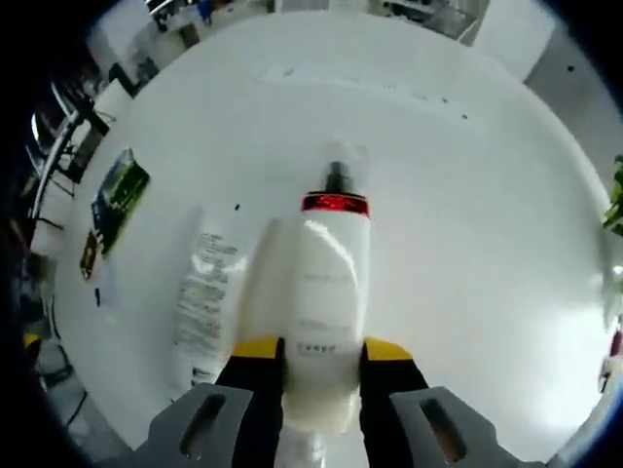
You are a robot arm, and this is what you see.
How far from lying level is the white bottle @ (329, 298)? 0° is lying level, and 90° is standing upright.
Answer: 2 degrees.
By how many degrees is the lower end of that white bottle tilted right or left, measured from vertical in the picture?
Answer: 4 degrees left.
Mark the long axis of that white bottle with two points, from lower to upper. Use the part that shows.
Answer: (318, 432) and (337, 161)
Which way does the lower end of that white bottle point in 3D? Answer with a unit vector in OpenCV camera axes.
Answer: (-0.08, 0.96, -0.26)
